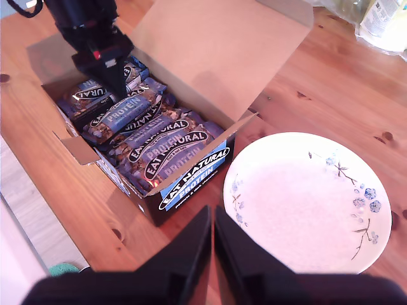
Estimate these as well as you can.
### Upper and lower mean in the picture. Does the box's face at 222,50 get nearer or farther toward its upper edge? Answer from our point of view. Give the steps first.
Normal (right, down, forward): (-0.38, -0.18, -0.91)
Result: farther

